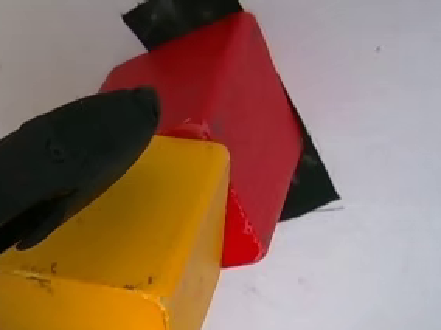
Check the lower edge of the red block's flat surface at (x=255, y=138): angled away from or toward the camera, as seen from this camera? Toward the camera
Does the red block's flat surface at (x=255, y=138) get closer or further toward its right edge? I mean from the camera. Further
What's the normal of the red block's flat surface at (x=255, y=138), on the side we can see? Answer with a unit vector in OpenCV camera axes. x=0.87, y=-0.21, z=-0.44
